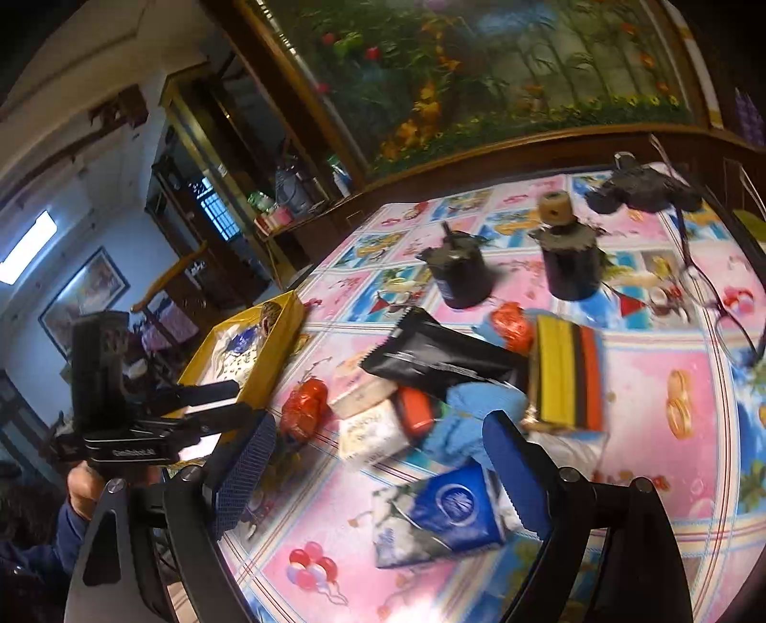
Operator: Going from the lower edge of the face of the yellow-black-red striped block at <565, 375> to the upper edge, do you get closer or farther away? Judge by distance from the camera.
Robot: Farther away.
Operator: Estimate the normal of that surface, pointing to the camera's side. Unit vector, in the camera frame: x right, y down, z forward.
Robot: x=-0.12, y=-0.69, z=-0.71
